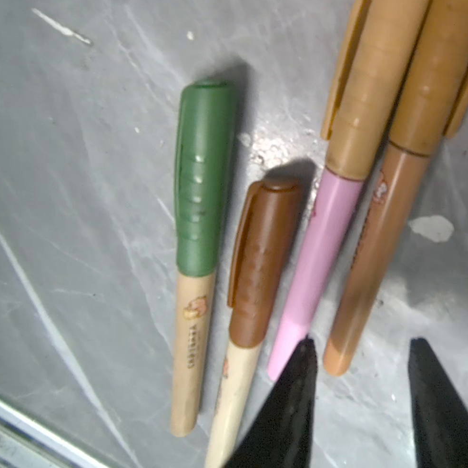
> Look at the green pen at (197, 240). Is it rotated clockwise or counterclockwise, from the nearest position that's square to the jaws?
CW.
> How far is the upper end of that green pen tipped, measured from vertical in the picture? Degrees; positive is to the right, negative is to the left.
4
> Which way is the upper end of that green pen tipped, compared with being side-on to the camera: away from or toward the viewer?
Toward.
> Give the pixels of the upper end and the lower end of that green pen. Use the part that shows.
(209, 79) and (184, 435)
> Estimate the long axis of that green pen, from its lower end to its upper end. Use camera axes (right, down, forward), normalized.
(0.07, -0.82, -0.56)
